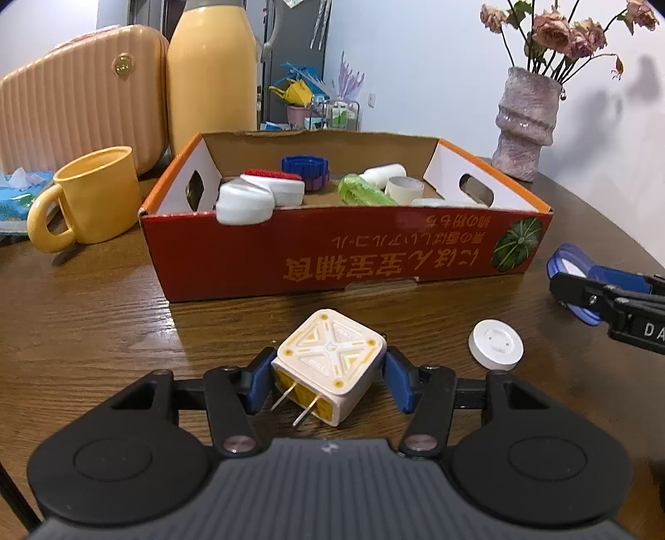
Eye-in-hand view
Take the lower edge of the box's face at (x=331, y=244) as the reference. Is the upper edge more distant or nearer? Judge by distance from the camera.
nearer
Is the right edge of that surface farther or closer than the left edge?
farther
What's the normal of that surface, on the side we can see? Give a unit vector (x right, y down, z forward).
(0.21, 0.66, -0.72)
